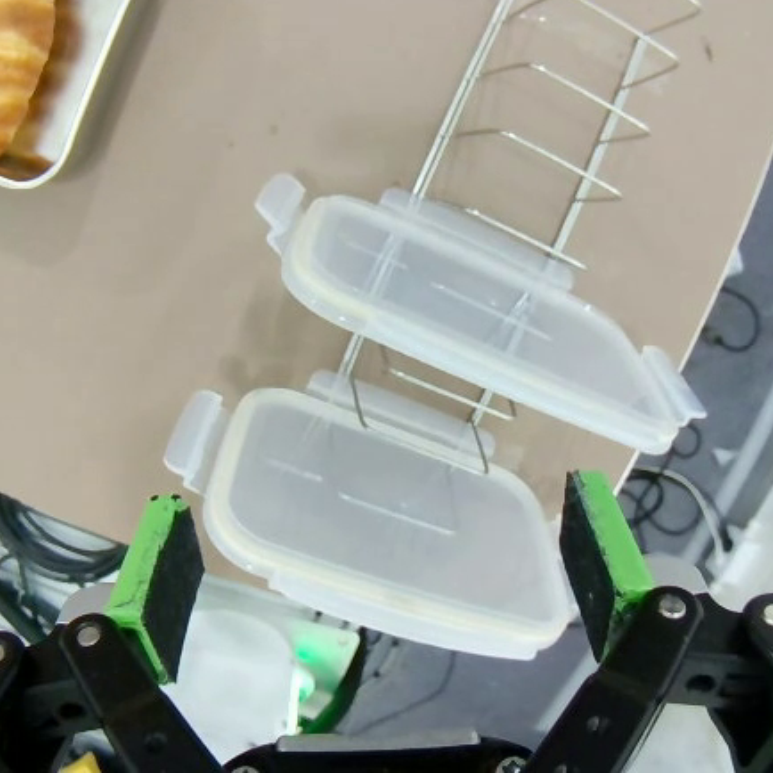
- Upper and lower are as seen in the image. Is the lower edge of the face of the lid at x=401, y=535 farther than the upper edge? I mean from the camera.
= no
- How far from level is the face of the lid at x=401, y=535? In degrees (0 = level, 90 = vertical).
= 77°
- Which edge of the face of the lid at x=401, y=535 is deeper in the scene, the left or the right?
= the right edge
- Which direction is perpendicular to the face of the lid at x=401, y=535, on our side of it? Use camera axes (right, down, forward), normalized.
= [0.39, -0.81, -0.43]
